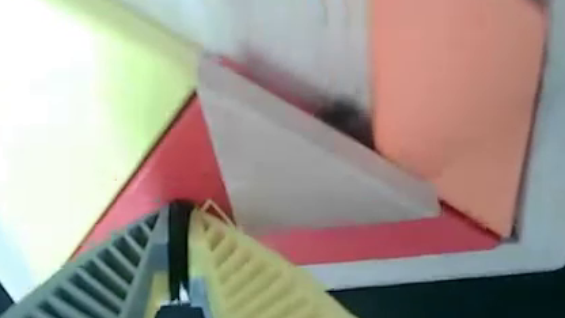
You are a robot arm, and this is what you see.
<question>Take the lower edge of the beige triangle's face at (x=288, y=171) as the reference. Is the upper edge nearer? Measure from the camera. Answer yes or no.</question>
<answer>yes</answer>
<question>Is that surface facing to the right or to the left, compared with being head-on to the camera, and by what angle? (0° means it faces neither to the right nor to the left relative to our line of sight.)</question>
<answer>0°</answer>
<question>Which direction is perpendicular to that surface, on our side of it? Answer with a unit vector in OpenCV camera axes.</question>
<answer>[-0.01, 0.65, -0.76]</answer>
